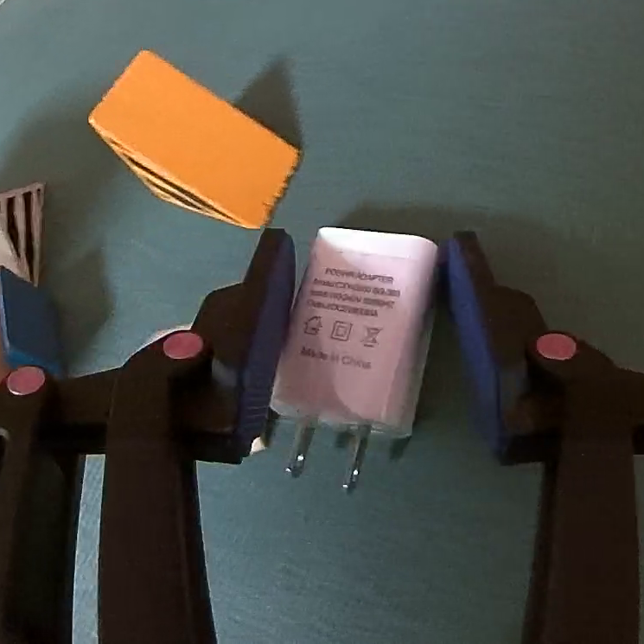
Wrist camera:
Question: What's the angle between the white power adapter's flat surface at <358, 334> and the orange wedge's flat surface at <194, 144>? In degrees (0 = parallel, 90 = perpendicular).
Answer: 39 degrees

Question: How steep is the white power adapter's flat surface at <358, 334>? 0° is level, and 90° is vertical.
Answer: 8 degrees

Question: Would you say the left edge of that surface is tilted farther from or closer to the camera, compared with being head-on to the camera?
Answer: farther

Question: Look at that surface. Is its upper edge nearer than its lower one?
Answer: no

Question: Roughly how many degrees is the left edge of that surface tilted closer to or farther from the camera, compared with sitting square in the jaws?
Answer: farther by 10 degrees

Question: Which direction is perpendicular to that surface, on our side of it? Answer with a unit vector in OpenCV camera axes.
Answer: (-0.24, -0.20, -0.95)

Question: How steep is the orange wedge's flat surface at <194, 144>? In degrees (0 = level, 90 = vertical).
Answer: 46 degrees

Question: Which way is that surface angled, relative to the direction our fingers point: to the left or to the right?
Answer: right

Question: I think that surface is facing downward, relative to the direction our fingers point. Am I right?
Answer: no

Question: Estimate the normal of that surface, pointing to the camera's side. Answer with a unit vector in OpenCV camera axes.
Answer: (0.38, 0.06, -0.92)

